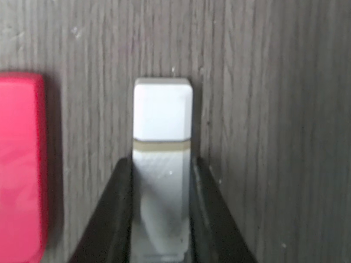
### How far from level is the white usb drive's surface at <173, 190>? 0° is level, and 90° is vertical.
3°

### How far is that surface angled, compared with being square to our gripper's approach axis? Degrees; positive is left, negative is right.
-4

